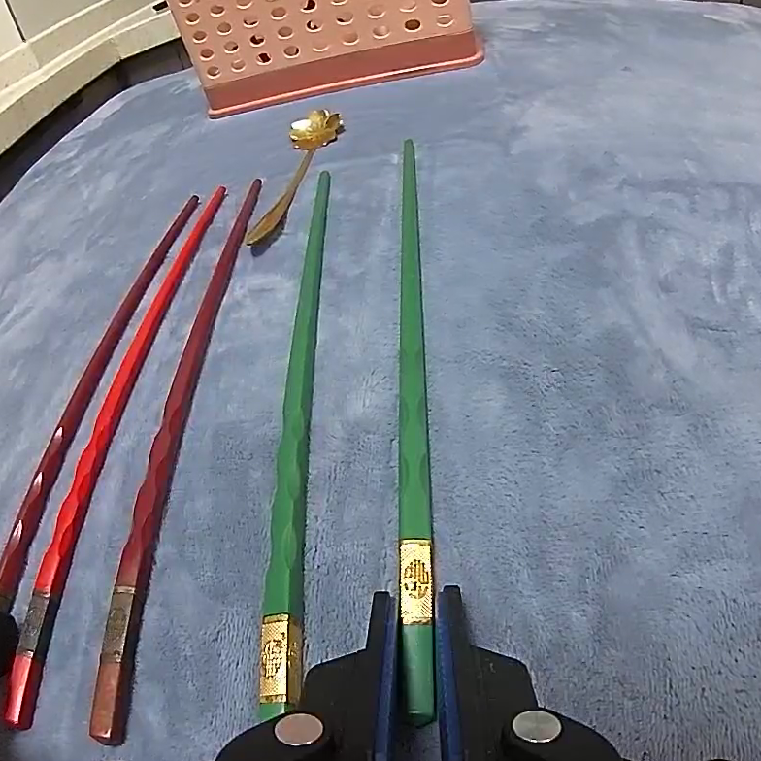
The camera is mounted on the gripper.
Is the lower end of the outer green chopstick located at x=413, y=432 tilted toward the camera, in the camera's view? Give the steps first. Ends: lower x=419, y=726; upper x=408, y=140
Axis, upper to lower (right, down, forward): [-0.02, 0.73, -0.69]
Result: yes
